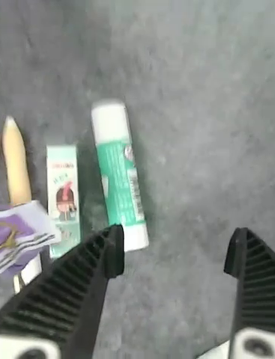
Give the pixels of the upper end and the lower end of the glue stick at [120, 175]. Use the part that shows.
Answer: [103, 100] and [136, 249]
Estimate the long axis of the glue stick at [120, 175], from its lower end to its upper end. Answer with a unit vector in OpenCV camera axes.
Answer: x=-0.22, y=-0.97, z=0.13
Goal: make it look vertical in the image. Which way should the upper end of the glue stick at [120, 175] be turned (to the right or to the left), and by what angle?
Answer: Turn it right by 13°.
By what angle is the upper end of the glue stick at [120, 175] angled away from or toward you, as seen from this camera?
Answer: Away by 9°.
